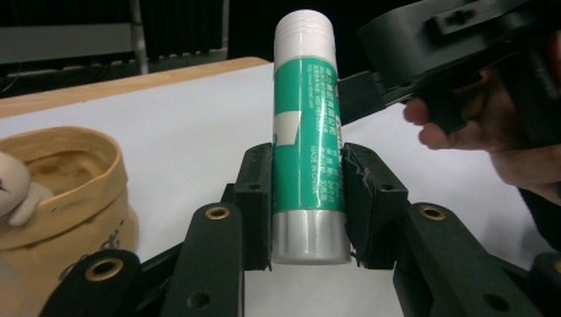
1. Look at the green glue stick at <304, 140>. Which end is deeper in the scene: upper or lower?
the upper end
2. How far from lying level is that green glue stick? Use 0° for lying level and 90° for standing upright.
38°
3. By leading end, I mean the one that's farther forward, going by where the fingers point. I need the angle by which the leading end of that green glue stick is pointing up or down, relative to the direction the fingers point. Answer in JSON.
{"direction": "up", "degrees": 56}
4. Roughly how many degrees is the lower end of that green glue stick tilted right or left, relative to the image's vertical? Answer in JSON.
{"direction": "right", "degrees": 1}
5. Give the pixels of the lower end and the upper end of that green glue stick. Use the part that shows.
<306, 263> and <303, 10>
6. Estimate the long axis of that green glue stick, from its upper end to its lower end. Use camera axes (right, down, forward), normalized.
(-0.01, 0.96, -0.29)
